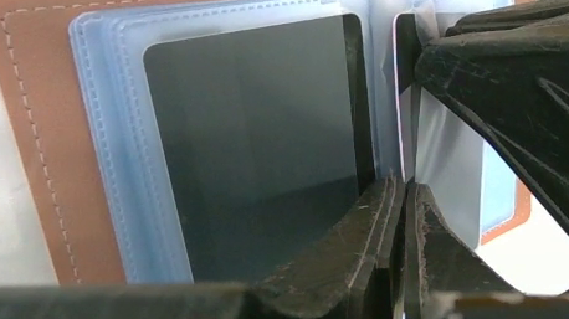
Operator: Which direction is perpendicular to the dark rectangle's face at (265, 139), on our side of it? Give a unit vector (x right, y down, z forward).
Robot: x=0.42, y=0.24, z=-0.87
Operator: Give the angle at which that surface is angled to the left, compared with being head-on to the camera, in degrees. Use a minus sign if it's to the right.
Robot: -24
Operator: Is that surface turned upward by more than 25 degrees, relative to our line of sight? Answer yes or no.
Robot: No.
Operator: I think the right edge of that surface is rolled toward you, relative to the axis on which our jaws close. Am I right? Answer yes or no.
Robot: No.
